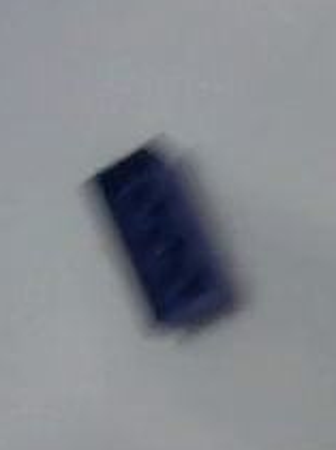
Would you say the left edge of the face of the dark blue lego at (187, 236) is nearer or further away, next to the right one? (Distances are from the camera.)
Further away.
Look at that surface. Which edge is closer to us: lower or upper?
The lower edge.
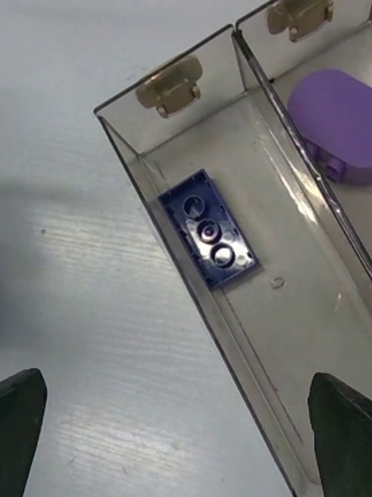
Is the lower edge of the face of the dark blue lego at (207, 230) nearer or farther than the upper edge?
Nearer.
